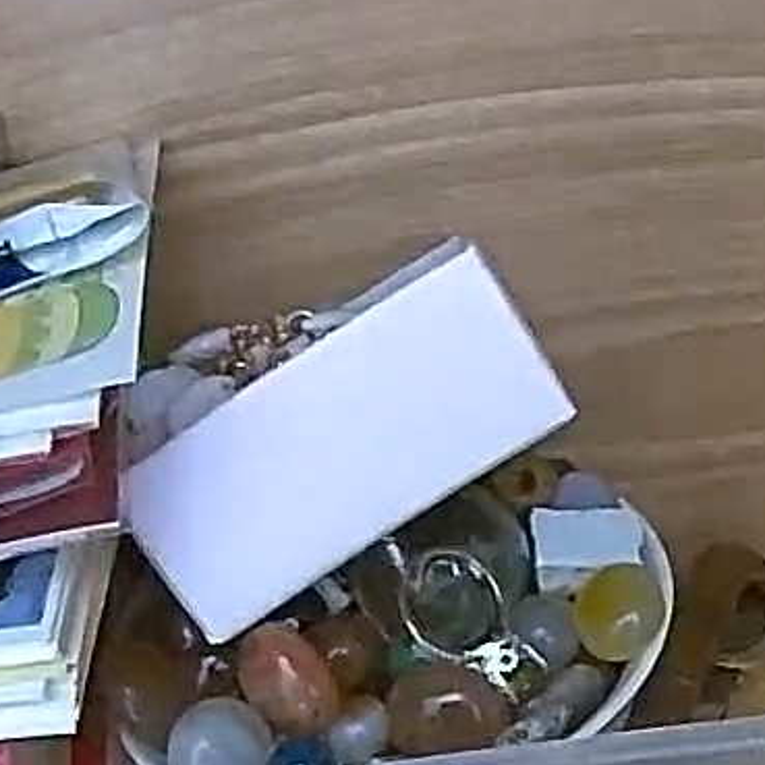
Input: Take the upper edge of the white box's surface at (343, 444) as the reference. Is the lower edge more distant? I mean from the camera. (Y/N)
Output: Y
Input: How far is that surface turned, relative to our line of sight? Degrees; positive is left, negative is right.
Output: 3
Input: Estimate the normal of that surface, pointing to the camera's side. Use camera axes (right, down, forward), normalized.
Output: (-0.02, 0.20, -0.98)
